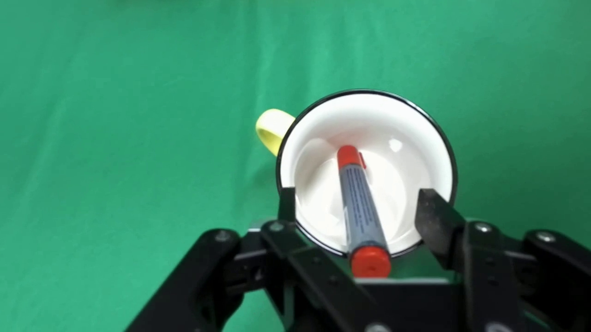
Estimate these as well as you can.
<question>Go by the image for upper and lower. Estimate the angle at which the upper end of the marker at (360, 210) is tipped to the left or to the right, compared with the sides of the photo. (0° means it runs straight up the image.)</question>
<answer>11° to the left.</answer>
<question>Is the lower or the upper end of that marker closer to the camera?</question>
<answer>The lower end.</answer>
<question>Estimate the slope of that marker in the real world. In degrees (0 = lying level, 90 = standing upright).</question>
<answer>40°.</answer>
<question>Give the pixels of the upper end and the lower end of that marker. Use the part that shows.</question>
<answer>(347, 145) and (373, 279)</answer>
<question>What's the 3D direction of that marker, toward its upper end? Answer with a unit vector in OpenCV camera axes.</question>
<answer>(0.04, -0.53, 0.85)</answer>
